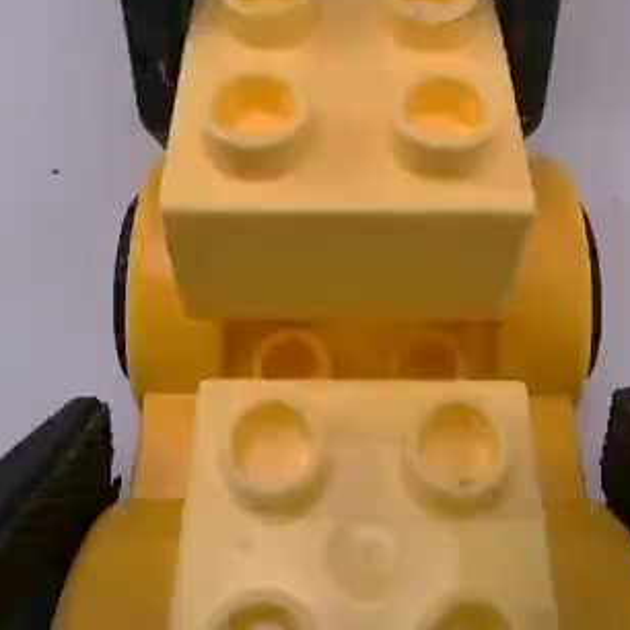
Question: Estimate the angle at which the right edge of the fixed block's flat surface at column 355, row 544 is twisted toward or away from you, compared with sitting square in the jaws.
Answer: 3 degrees away from me

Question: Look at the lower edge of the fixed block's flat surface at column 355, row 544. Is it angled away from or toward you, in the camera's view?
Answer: Toward me

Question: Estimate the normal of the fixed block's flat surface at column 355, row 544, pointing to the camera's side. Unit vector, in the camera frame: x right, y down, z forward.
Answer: x=-0.01, y=-0.53, z=-0.85

